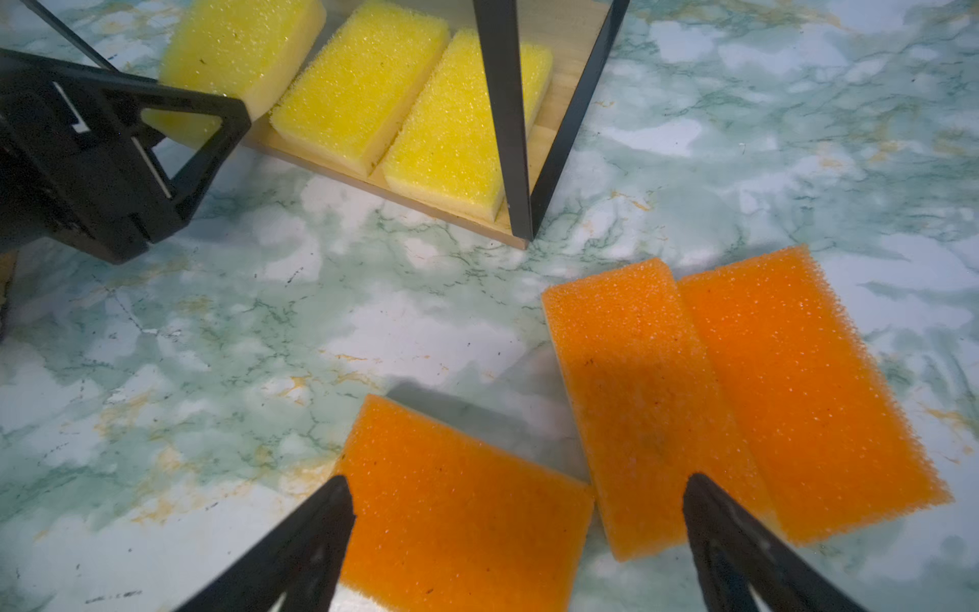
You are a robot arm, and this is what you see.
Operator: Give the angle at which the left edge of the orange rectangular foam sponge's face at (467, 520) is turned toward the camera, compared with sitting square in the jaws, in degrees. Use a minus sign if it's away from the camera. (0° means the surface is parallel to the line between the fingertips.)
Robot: -4
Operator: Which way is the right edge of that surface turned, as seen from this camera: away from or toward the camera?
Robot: Toward the camera.
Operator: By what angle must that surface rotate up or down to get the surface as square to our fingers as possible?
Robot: Turn it 45 degrees down.
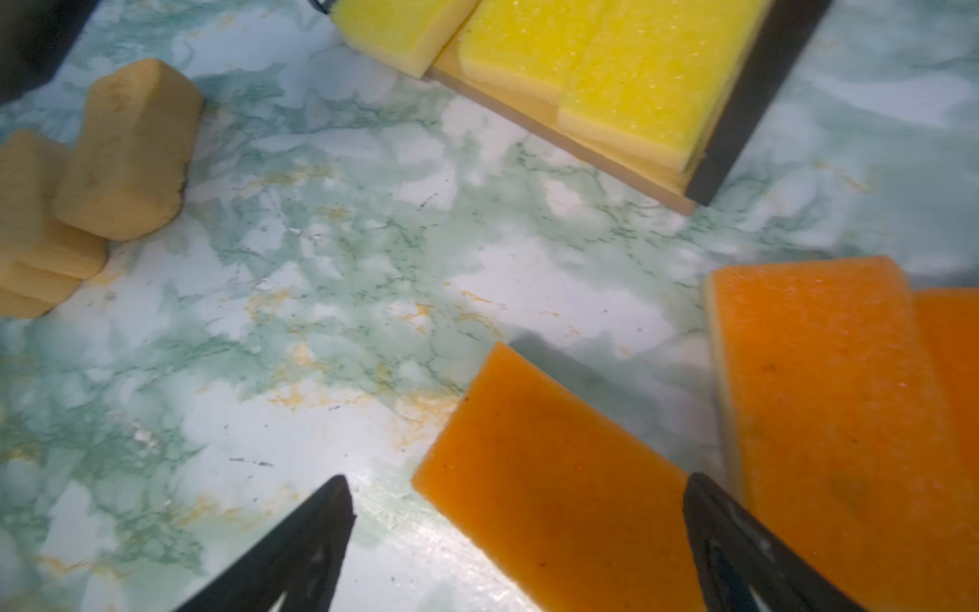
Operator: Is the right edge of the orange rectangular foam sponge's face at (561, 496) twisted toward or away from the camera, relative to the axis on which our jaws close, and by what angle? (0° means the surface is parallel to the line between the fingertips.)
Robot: 10 degrees toward the camera.
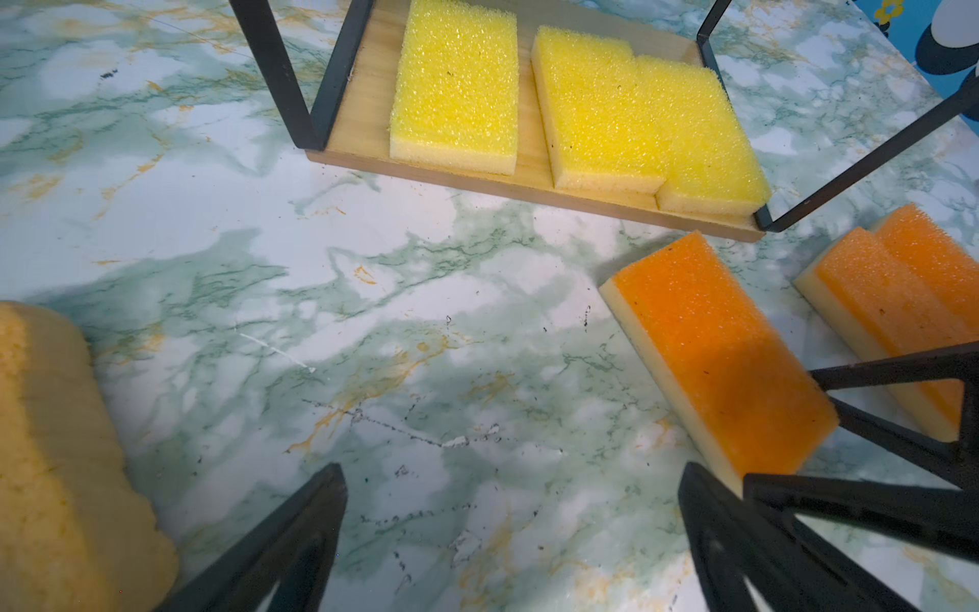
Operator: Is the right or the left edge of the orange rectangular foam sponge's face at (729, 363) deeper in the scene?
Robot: The right edge.
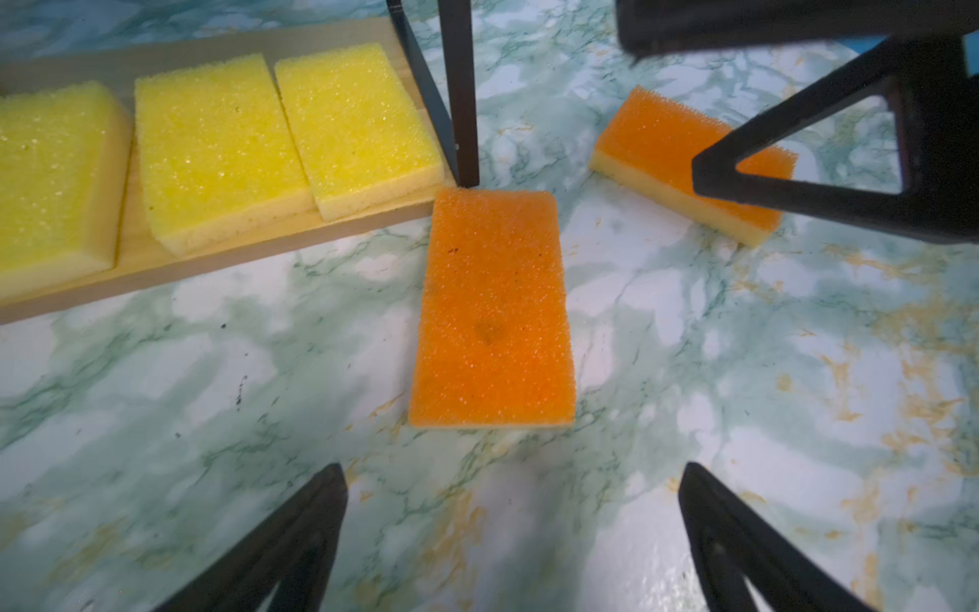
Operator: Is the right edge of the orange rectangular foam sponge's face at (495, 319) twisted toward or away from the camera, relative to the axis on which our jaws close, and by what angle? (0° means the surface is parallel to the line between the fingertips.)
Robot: 3 degrees away from the camera.
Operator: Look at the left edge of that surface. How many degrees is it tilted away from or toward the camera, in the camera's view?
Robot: 2 degrees toward the camera.
